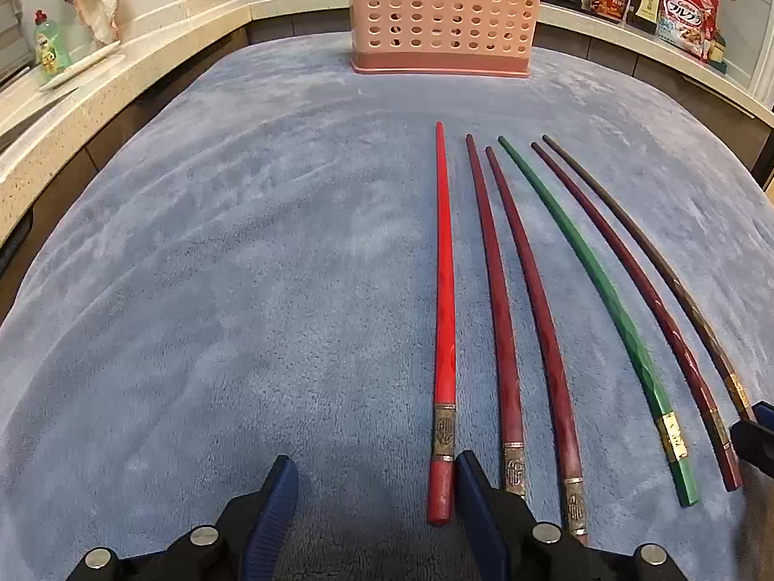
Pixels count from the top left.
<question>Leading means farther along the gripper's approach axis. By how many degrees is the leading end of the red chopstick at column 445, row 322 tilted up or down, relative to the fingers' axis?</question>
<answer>47° up</answer>
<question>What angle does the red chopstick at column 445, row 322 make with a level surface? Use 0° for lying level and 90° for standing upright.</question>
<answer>0°</answer>
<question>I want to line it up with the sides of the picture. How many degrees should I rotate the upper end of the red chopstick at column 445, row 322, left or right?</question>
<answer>0°</answer>
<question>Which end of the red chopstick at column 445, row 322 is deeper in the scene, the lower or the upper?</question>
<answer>The upper end</answer>
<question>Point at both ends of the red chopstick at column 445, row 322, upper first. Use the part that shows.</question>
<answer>column 438, row 121 and column 438, row 524</answer>
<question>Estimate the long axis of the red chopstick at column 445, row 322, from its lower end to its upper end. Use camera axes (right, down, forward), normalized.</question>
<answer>x=0.08, y=-0.78, z=0.62</answer>
